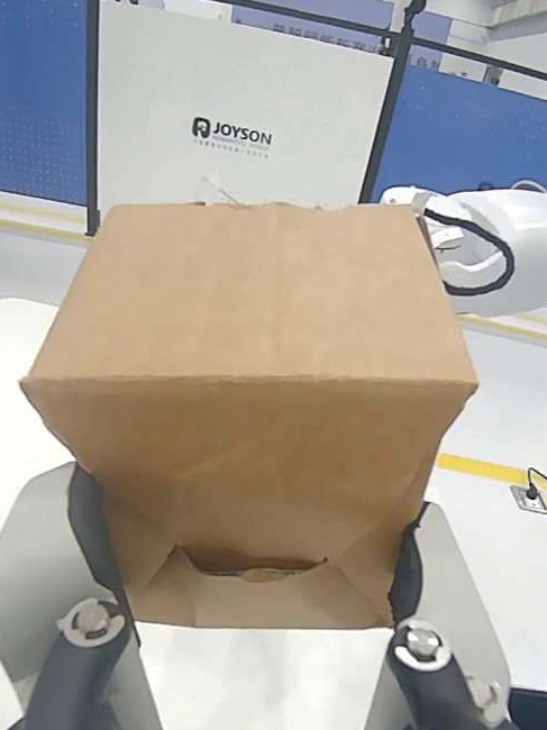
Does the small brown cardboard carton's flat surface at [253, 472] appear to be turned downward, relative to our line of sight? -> yes
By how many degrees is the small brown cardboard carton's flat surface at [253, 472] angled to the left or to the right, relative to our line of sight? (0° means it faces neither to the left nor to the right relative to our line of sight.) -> left by 5 degrees
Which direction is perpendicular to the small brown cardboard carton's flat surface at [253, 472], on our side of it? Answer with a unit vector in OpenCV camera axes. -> x=-0.03, y=0.59, z=-0.81
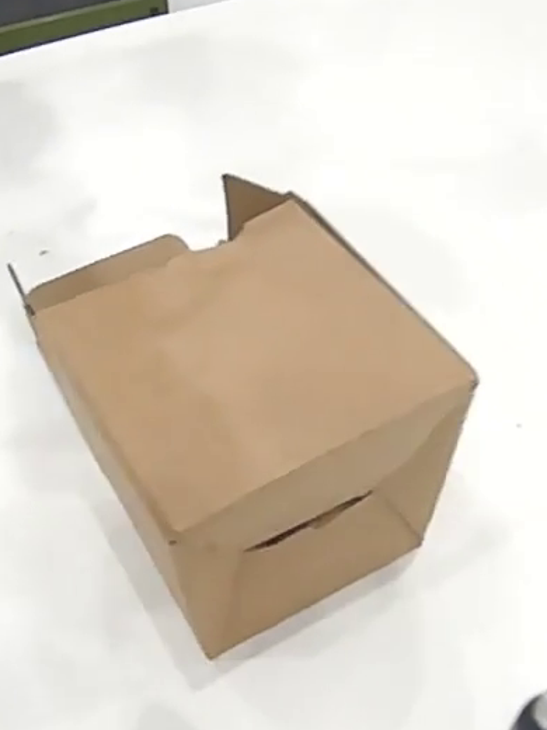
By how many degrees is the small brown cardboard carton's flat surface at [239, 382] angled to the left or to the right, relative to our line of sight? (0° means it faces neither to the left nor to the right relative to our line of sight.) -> left by 7 degrees
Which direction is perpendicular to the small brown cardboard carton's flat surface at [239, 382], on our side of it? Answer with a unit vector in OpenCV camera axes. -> x=-0.06, y=-0.64, z=-0.77
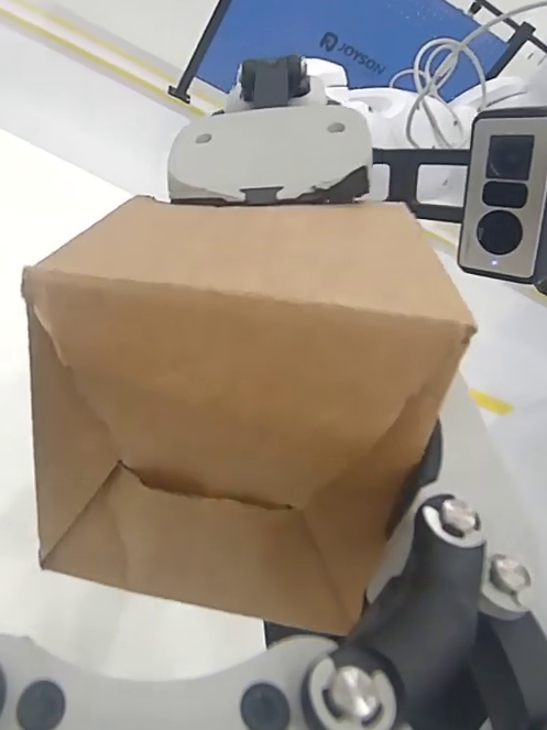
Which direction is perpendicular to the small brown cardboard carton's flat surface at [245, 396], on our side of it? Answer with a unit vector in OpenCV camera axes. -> x=-0.15, y=0.54, z=-0.83
